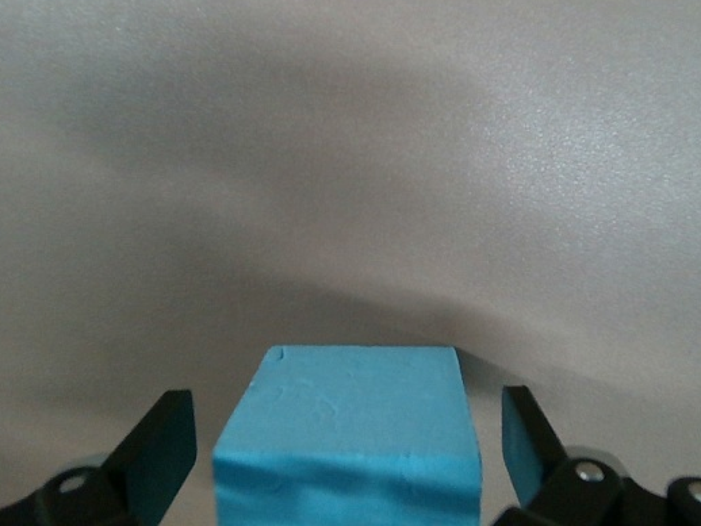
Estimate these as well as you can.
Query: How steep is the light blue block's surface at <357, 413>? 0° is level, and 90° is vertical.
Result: 90 degrees.
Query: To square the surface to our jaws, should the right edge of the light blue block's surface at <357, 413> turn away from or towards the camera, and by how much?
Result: Turn it towards the camera by 2 degrees.
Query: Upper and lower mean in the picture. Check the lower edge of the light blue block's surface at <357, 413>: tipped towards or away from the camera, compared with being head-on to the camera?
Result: Towards the camera.
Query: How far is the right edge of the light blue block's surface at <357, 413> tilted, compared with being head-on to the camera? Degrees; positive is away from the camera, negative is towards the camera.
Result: 0
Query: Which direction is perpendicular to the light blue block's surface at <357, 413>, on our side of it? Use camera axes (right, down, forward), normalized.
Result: [0.00, -0.96, -0.27]
